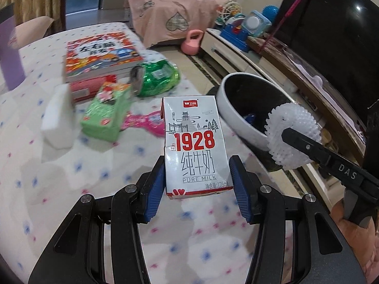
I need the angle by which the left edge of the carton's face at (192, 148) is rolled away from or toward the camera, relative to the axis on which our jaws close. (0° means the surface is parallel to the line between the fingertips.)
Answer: toward by 6 degrees
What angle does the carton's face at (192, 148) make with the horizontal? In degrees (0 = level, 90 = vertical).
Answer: 12 degrees
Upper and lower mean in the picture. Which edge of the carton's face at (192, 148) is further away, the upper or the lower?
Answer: upper
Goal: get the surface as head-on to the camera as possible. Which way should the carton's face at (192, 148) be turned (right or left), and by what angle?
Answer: turn it left by 6 degrees
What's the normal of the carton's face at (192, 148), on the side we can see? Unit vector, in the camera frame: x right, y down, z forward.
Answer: [0.07, -0.40, -0.91]
